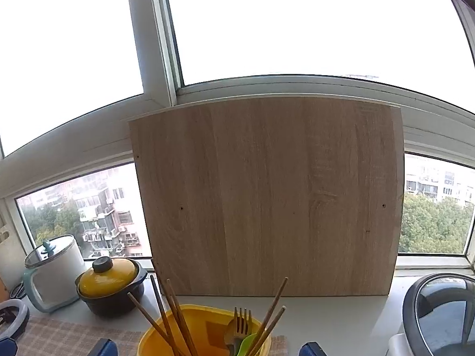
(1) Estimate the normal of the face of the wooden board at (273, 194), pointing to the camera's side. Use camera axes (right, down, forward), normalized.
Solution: [-0.11, 0.10, -0.99]
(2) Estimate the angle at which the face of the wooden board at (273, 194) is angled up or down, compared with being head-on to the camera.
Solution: 9° down
